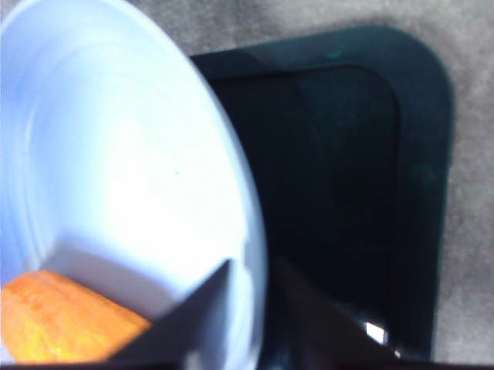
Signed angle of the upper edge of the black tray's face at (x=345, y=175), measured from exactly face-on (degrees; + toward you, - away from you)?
6

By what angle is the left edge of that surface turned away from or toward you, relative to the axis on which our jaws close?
34° away.

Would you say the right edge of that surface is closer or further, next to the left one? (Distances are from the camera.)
Closer.

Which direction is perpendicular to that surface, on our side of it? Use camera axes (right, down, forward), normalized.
[-0.57, 0.13, -0.81]

